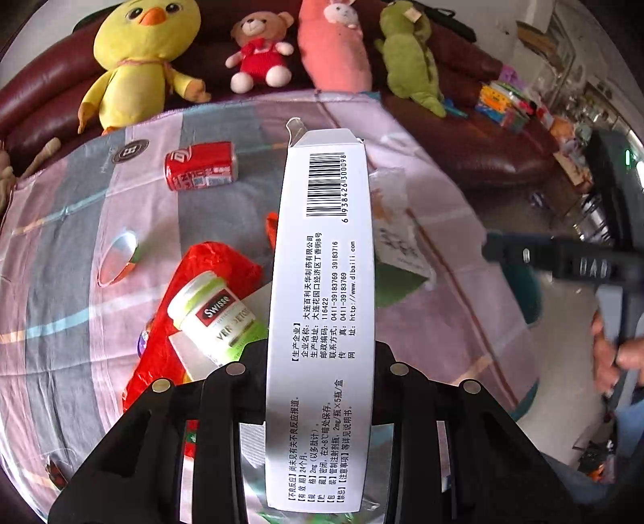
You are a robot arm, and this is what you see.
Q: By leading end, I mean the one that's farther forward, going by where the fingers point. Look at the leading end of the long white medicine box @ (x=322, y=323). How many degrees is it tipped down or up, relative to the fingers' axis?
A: 56° up
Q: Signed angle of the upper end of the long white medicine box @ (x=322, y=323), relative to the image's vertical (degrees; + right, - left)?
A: 1
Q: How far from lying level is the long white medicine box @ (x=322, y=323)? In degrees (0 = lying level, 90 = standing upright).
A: 12°
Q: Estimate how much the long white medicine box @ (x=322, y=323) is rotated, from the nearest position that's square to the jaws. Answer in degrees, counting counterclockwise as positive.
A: -1
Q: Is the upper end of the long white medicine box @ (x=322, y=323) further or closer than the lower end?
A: further
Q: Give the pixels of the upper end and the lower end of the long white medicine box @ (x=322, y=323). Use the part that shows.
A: (x=323, y=128) and (x=317, y=513)
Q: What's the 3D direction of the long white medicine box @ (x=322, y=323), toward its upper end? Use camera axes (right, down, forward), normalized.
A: (0.01, -0.94, 0.33)
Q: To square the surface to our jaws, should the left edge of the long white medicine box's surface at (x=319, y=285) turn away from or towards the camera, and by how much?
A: turn it 6° towards the camera
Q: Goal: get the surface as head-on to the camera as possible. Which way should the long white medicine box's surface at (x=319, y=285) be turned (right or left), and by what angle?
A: turn it 4° right
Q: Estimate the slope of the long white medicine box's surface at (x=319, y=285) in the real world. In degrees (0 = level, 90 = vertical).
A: 18°
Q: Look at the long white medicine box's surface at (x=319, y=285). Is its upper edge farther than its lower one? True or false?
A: true
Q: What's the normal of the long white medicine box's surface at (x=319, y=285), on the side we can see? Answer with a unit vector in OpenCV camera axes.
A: (-0.06, -0.31, -0.95)
